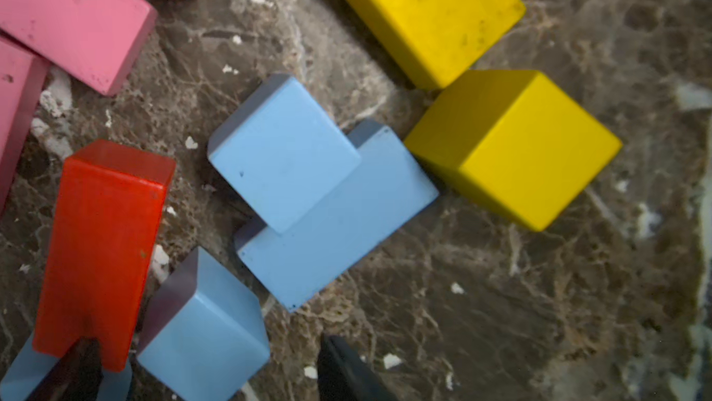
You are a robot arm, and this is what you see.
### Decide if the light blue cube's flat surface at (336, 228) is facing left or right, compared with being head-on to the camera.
right

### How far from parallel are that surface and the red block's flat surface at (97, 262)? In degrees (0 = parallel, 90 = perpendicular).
2 deg

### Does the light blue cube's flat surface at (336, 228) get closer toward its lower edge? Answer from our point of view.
no

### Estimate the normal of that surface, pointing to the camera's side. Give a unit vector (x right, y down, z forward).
x=0.34, y=0.34, z=-0.88

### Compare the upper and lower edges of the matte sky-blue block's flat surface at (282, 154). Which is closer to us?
upper

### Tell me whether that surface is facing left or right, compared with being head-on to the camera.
right

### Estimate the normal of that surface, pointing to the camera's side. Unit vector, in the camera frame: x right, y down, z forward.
x=0.34, y=0.38, z=-0.86

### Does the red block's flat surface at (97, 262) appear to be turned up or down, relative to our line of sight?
down

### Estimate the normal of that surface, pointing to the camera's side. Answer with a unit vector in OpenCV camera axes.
x=0.38, y=0.34, z=-0.86

